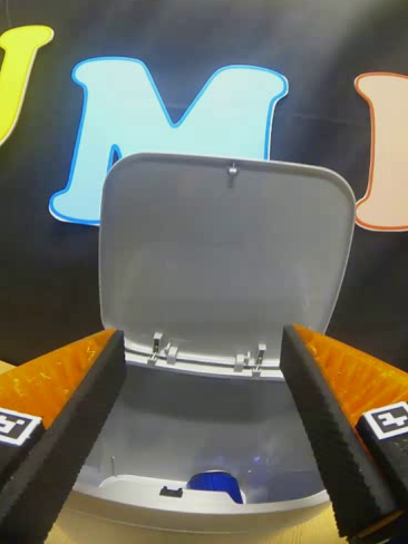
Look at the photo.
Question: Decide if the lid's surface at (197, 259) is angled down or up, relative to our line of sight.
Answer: Down.

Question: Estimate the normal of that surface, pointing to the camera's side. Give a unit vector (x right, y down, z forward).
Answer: x=-0.08, y=0.41, z=-0.91

